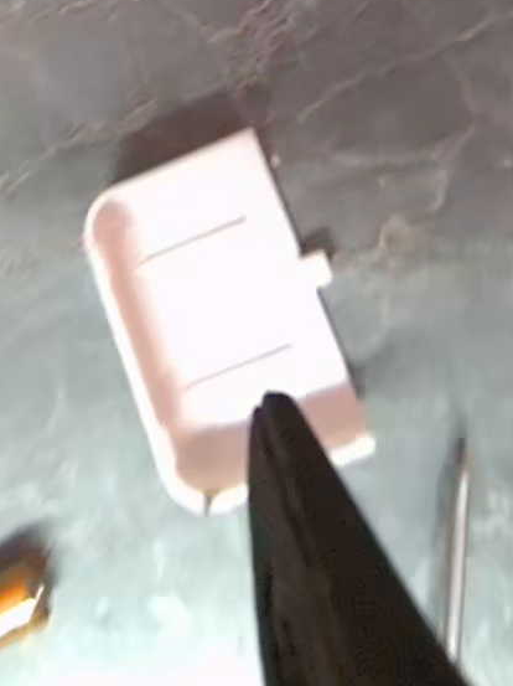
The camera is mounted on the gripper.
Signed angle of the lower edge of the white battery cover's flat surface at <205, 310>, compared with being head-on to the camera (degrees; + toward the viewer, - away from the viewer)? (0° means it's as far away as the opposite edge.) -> -18
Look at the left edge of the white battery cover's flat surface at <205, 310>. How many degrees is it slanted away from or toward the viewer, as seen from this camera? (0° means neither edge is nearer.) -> 2° toward
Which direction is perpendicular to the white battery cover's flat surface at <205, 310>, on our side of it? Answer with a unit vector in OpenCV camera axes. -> x=0.09, y=0.34, z=-0.93
